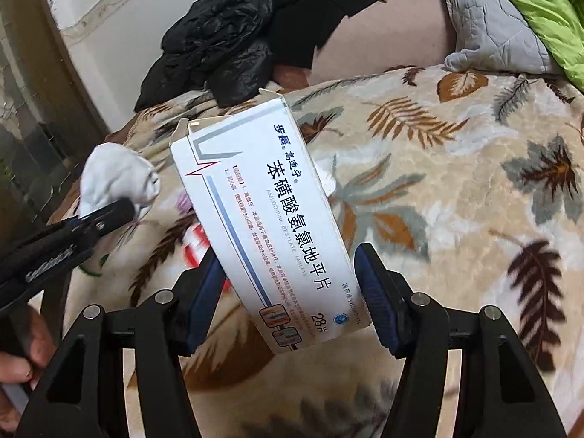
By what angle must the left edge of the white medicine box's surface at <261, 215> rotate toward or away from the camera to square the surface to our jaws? turn it away from the camera by 9°
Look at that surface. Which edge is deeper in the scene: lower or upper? the lower edge
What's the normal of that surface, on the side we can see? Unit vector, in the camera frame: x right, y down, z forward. [0.17, 0.18, -0.97]
